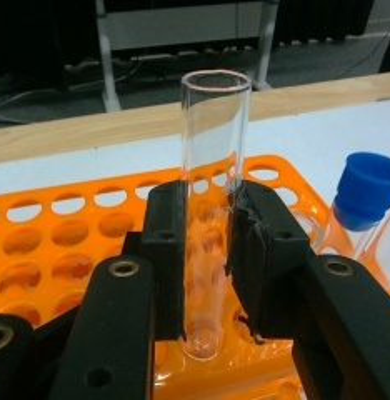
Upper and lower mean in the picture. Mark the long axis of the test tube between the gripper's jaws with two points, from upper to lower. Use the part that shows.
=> (x=219, y=70) and (x=198, y=359)
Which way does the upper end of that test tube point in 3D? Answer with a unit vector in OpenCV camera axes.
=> [0.04, -0.87, -0.50]
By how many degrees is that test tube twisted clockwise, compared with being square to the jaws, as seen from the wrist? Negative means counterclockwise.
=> 1
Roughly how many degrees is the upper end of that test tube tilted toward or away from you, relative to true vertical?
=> 12 deg away
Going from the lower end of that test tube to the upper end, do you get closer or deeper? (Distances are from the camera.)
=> closer
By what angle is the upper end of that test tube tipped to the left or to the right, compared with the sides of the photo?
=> 4 deg right
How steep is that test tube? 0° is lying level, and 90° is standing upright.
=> 78 deg
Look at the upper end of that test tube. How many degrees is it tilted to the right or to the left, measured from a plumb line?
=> 1 deg left
